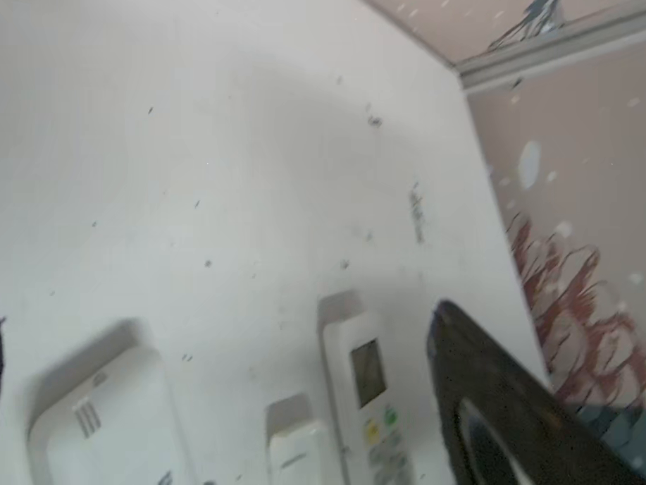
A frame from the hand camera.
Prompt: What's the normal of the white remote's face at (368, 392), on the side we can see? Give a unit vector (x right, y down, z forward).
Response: (0.83, -0.16, -0.53)

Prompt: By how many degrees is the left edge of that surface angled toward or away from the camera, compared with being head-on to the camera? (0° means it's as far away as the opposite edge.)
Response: toward by 60 degrees

